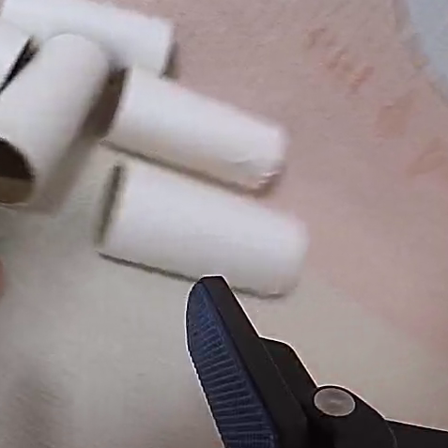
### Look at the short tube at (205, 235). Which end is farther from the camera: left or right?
the right end

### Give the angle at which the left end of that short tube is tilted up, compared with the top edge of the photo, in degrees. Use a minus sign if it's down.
18

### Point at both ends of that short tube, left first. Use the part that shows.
(108, 203) and (303, 266)

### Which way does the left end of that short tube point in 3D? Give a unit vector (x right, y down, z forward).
(-0.87, -0.29, -0.40)

